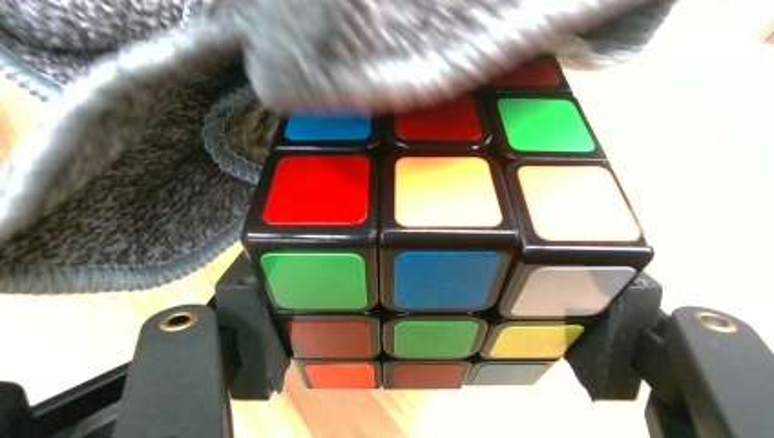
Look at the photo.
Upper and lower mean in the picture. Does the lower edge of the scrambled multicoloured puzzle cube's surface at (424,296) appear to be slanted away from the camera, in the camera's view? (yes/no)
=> yes
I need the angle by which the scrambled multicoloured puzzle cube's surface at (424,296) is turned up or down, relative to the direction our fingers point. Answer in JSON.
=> {"direction": "down", "degrees": 28}
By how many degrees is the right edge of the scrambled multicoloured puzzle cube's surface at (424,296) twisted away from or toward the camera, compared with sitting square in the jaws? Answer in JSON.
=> {"direction": "none", "degrees": 0}
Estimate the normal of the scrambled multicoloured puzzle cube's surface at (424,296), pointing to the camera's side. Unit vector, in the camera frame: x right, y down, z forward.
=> [-0.01, 0.72, -0.69]
